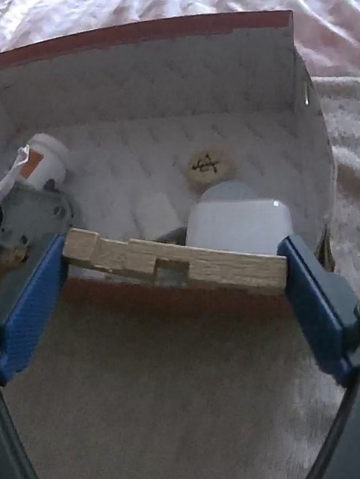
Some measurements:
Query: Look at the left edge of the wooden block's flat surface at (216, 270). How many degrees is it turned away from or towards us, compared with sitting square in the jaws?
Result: away by 5°
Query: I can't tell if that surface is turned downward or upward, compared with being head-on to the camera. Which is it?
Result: up
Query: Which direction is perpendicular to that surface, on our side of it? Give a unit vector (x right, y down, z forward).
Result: (-0.05, -0.33, -0.94)
